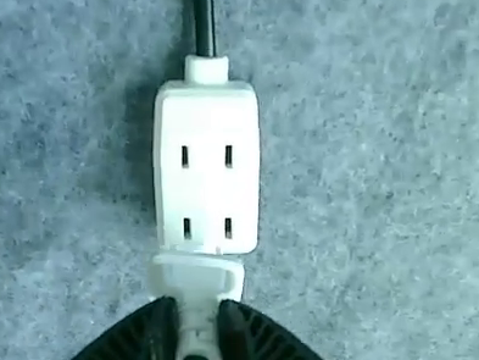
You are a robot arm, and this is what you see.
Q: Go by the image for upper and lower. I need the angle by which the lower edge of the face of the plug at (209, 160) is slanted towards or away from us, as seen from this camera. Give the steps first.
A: Normal (right, down, forward): (0.16, -0.09, -0.98)
Result: 7 degrees towards us
